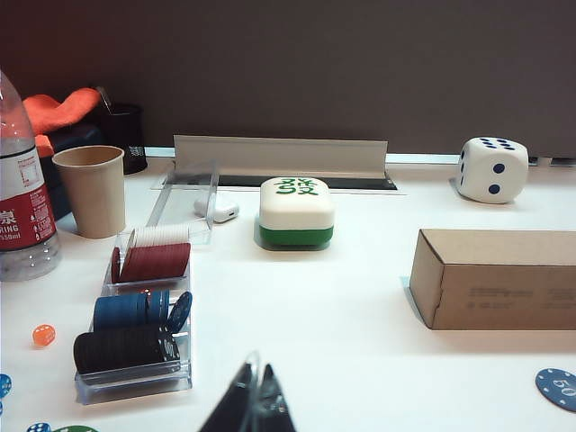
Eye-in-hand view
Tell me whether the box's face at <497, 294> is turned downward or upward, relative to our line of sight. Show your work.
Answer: Normal (right, down, forward): x=0.02, y=0.40, z=-0.92
Result: Down
